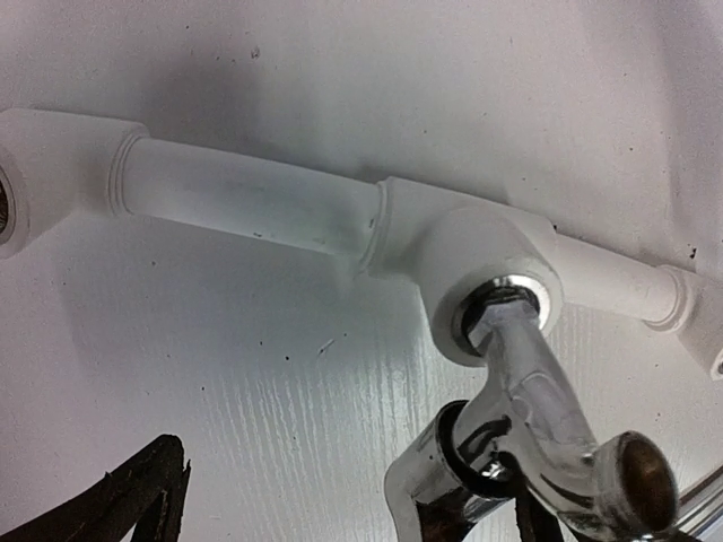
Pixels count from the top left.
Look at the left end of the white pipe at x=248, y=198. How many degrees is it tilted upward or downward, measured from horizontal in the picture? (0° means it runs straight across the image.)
13° up
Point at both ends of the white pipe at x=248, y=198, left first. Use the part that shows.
x=122, y=171 and x=373, y=228
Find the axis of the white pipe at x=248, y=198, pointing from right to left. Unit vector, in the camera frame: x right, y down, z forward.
[-0.96, -0.23, -0.15]
